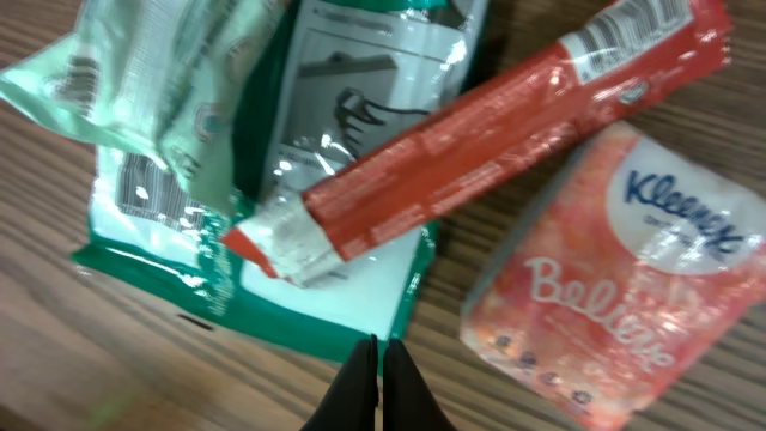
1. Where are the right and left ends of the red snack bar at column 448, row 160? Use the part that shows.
column 723, row 4 and column 243, row 276
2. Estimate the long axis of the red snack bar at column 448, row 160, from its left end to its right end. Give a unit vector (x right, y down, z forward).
x=0.85, y=-0.47, z=-0.23
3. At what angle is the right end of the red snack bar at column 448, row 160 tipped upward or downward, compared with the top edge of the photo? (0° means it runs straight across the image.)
Up by 30°.
